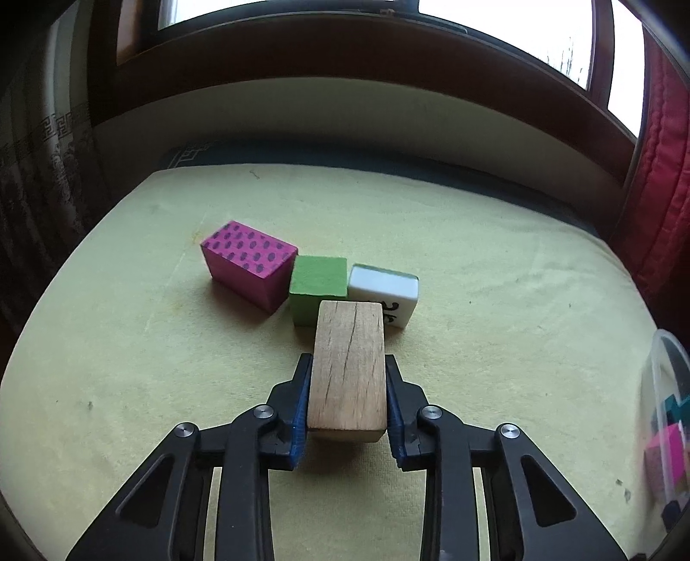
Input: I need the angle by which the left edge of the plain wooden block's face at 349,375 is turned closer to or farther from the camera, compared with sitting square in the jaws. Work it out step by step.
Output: Normal (right, down, forward): [0.06, -0.70, -0.72]
Line between the fingertips: [1.00, 0.01, 0.01]
Result: 3° closer to the camera
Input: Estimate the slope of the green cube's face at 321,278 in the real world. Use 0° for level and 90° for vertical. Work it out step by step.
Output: Normal (right, down, forward): [0.03, -0.62, -0.78]
Up: [0.08, -0.68, -0.73]
Result: 6°
